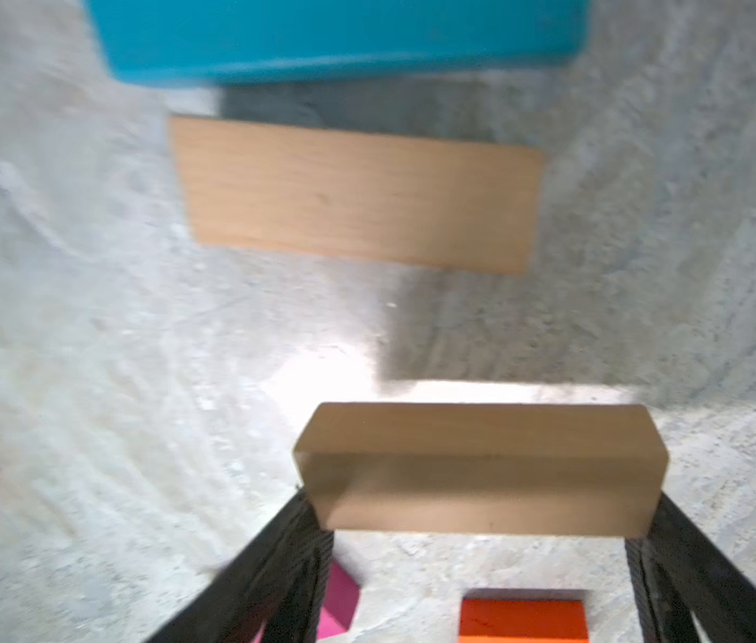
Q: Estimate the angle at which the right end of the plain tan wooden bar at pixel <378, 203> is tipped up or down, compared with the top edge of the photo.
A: 6 deg down
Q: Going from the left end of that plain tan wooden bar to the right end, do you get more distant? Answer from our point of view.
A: nope
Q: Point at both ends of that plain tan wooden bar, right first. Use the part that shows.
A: <536, 220> and <176, 180>
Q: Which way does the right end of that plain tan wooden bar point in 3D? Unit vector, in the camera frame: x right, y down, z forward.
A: x=0.95, y=0.11, z=-0.29
